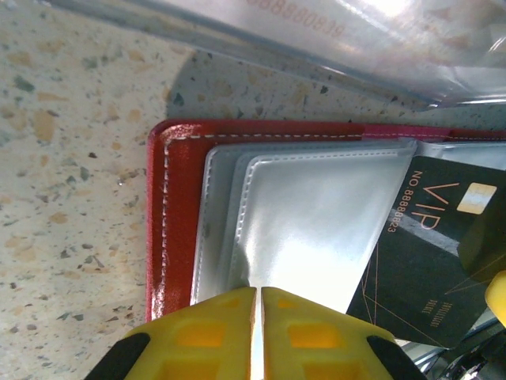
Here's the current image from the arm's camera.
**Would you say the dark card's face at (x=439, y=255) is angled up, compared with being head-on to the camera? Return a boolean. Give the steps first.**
Normal (right, down, forward): x=0.01, y=0.43, z=-0.90
Result: False

